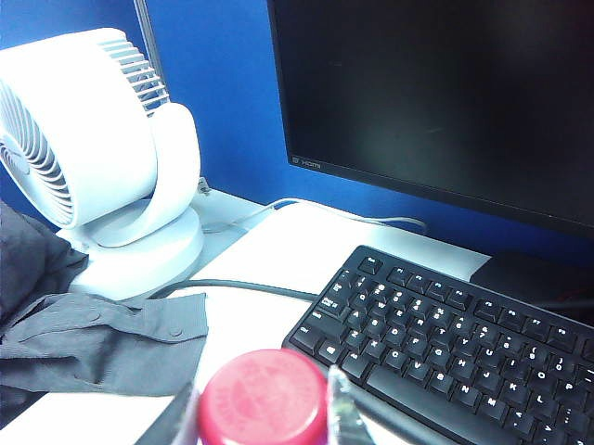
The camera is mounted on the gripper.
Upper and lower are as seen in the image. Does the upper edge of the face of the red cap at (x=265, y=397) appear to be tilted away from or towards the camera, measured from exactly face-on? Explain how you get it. Normal (right, down, forward): x=-0.01, y=-0.84, z=-0.54
Result: Away from the camera.
